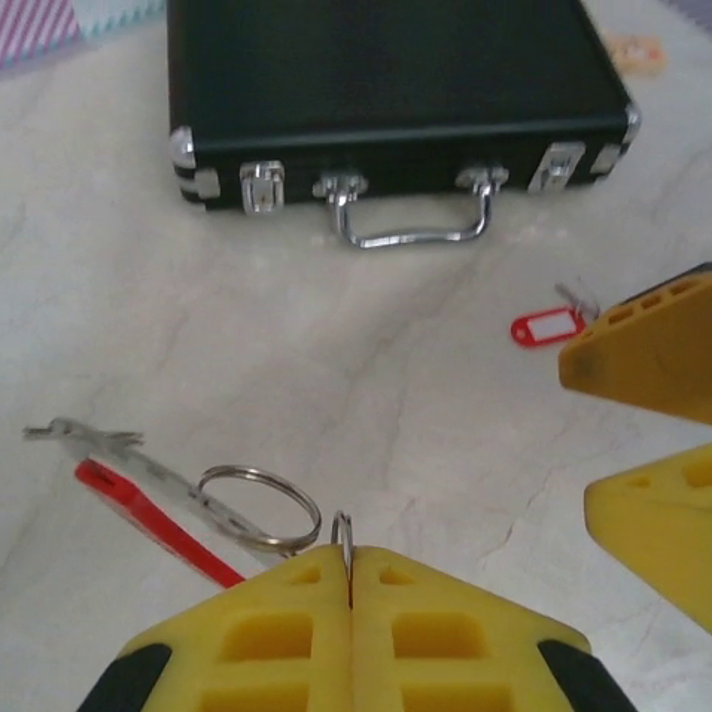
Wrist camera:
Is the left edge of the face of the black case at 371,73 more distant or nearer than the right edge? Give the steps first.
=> Normal (right, down, forward): x=0.09, y=-0.43, z=-0.90
Result: nearer
